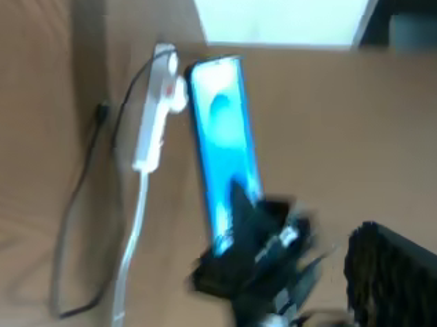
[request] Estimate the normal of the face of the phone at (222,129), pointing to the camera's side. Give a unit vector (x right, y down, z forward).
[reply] x=0.64, y=0.16, z=-0.75
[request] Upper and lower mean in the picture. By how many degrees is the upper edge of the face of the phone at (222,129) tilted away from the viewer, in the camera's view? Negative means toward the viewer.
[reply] -8
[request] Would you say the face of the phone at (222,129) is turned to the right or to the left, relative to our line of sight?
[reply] to the right
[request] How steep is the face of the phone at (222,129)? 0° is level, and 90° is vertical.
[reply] 42 deg
